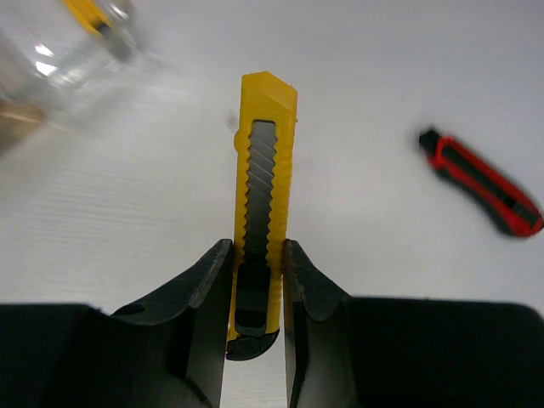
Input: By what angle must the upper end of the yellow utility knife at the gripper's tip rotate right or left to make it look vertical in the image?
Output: turn it left by 3 deg
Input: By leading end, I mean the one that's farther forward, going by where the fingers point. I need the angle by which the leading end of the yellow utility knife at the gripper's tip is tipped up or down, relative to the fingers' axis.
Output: up by 51 deg
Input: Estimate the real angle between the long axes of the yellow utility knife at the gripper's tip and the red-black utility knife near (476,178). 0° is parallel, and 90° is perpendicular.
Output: 55 deg
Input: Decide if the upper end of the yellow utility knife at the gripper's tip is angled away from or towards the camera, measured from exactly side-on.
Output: towards the camera
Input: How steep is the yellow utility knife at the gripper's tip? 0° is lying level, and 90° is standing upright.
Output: 5 deg
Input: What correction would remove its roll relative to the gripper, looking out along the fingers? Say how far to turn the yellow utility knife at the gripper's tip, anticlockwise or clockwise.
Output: turn it anticlockwise by 4 deg
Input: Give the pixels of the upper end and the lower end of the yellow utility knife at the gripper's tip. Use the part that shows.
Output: (270,72) and (252,361)
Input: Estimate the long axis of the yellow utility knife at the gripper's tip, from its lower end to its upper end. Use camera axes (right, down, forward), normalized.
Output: (0.07, -0.98, -0.19)
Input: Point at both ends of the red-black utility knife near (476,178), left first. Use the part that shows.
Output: (422,132) and (538,231)
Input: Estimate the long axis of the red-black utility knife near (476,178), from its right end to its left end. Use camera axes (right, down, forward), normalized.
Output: (-0.78, -0.62, -0.05)
